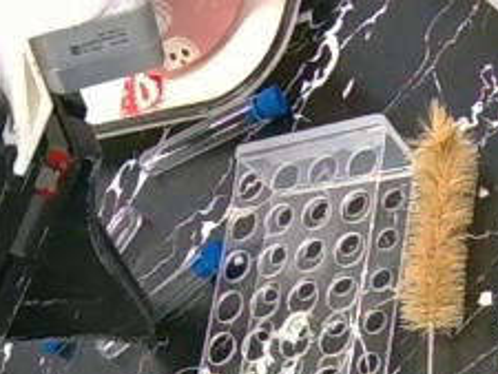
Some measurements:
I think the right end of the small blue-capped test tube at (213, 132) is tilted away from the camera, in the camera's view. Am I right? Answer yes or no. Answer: no
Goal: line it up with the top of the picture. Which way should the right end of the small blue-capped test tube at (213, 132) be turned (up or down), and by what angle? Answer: turn it 25 deg down
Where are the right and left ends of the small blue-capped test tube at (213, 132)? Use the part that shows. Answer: (286, 99) and (140, 166)
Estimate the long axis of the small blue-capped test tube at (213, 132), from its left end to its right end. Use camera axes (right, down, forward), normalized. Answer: x=0.79, y=-0.32, z=-0.53
